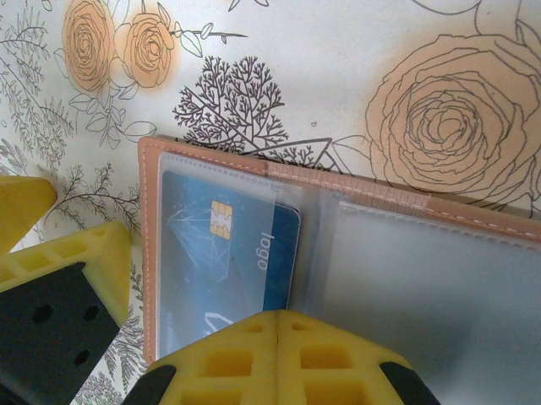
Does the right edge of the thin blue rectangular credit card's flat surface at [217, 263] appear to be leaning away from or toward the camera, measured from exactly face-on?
Toward.
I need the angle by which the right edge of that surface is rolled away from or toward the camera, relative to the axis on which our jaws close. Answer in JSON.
{"direction": "toward", "degrees": 34}
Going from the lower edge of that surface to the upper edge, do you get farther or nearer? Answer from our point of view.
Nearer.
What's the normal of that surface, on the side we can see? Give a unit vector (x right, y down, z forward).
(-0.57, 0.18, -0.80)
